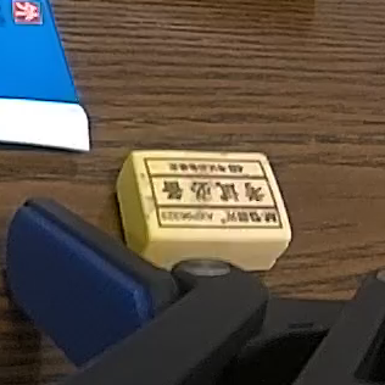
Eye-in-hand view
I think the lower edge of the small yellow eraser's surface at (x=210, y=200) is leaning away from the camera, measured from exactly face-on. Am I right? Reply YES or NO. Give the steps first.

Normal (right, down, forward): x=0.35, y=-0.62, z=-0.70
Result: NO

